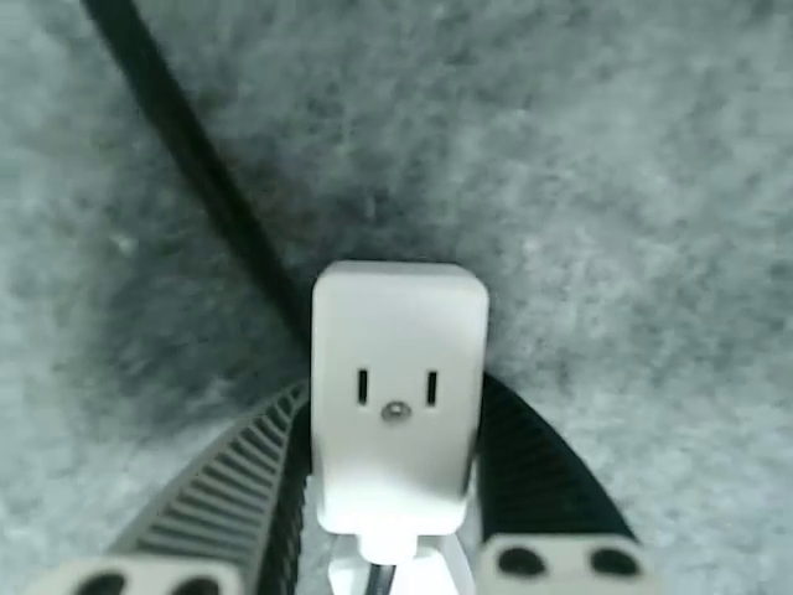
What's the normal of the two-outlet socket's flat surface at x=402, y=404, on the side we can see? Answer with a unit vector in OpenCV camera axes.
(0.00, 0.24, -0.97)

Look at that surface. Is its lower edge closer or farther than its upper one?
farther

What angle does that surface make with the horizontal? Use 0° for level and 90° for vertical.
12 degrees

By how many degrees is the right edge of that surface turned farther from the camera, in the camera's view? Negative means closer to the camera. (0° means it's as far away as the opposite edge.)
1

